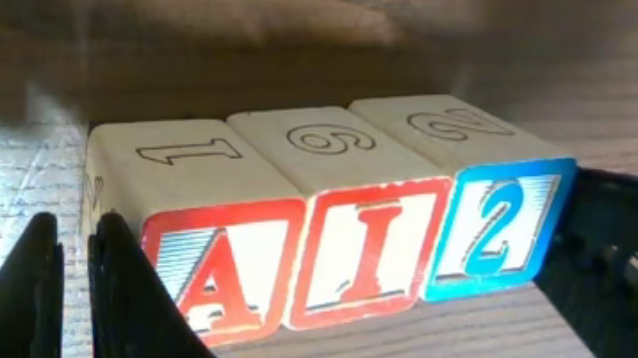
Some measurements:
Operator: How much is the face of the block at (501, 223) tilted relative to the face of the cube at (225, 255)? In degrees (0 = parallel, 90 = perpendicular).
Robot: 1°.
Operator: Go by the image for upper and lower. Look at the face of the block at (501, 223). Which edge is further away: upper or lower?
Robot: Lower.
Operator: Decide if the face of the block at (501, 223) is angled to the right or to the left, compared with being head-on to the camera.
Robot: Right.
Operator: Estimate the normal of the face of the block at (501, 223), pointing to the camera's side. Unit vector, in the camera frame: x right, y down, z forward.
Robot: [0.58, 0.45, -0.68]
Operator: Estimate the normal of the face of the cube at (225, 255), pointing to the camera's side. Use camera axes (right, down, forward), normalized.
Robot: [0.58, 0.44, -0.68]
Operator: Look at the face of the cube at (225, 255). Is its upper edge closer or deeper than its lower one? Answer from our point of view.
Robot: Closer.
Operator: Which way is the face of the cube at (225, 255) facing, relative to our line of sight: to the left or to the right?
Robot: Right.
